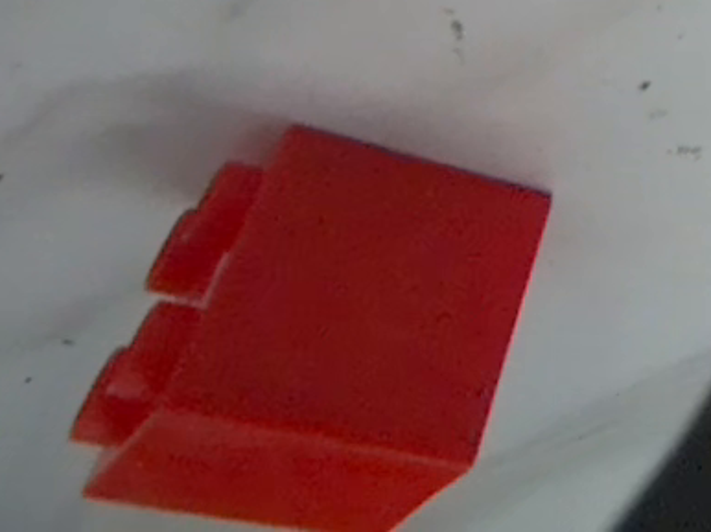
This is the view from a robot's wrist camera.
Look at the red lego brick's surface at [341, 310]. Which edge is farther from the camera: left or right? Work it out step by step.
Normal (right, down, forward): (0.24, -0.21, -0.95)
Result: Right
